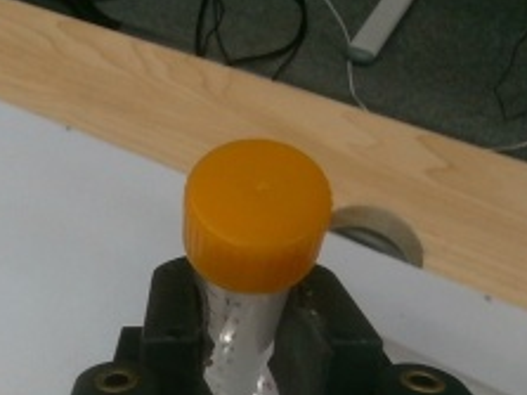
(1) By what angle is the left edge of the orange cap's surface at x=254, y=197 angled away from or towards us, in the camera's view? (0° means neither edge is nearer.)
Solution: Towards us by 6°
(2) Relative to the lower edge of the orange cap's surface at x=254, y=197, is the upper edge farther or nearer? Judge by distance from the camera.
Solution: Farther
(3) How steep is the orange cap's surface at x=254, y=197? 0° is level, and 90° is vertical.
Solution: 2°
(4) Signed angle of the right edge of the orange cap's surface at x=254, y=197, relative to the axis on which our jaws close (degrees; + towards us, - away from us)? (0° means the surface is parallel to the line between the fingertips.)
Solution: 2
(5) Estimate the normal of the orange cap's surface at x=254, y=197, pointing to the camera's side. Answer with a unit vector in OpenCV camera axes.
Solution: (0.09, -0.61, -0.79)
